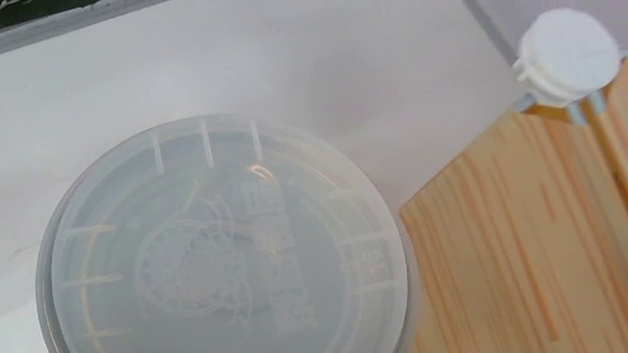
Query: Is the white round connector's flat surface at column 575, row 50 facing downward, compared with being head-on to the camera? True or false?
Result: False.
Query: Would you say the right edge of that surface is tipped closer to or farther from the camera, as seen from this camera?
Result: Farther.
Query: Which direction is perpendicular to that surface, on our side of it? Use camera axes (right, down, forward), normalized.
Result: (0.22, -0.49, -0.84)
